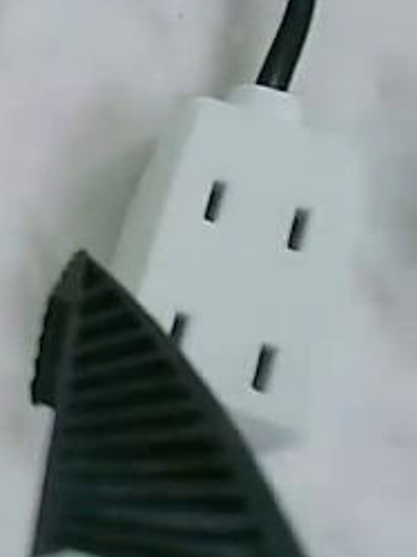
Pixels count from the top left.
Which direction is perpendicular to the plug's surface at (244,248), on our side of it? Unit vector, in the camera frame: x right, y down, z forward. x=0.30, y=-0.26, z=-0.92
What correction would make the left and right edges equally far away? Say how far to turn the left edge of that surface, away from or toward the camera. Turn it 20 deg away from the camera.
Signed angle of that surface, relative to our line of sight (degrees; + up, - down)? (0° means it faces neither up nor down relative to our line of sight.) 18
